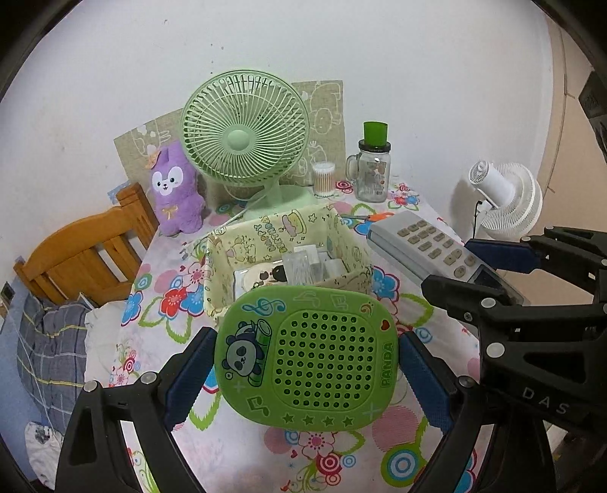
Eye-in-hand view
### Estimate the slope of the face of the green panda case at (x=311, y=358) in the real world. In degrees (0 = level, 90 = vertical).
25 degrees

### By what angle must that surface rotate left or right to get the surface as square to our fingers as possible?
Turn it left by 1 degree

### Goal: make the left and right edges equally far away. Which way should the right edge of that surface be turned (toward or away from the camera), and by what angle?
Turn it toward the camera by 3 degrees

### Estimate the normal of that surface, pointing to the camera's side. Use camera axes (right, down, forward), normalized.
(0.02, -0.42, -0.91)

